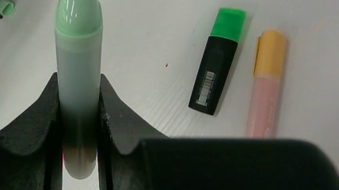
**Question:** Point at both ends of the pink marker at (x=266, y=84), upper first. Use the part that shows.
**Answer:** (x=273, y=30) and (x=259, y=139)

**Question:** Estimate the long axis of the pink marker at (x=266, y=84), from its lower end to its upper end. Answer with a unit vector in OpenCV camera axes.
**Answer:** (0.21, -0.97, 0.10)

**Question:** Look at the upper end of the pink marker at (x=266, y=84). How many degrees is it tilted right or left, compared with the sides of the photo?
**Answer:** right by 7 degrees

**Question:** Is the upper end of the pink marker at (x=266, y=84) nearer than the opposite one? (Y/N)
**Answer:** N

